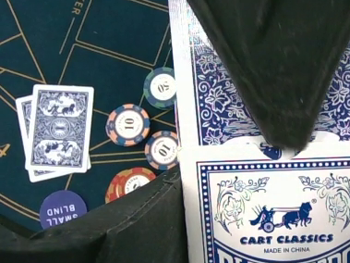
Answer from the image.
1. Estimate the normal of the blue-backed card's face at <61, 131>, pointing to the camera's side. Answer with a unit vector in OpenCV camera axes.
x=-0.29, y=-0.06, z=-0.95
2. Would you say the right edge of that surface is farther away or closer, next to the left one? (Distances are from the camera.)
Closer.
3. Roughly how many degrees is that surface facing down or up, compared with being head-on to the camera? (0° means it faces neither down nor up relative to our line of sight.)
Up by 4 degrees.
